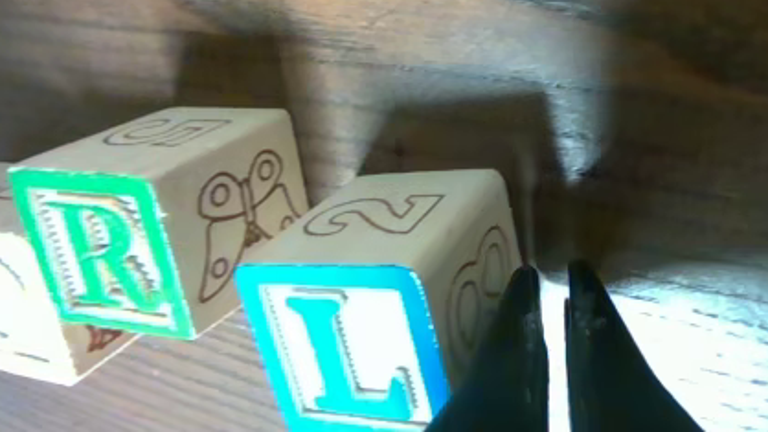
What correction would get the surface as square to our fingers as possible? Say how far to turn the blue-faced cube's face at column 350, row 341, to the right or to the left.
Turn it right by 14 deg.

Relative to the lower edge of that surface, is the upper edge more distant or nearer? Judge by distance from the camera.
Nearer.

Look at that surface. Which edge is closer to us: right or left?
Right.

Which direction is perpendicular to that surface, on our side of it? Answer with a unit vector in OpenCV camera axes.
x=-0.45, y=0.44, z=-0.77

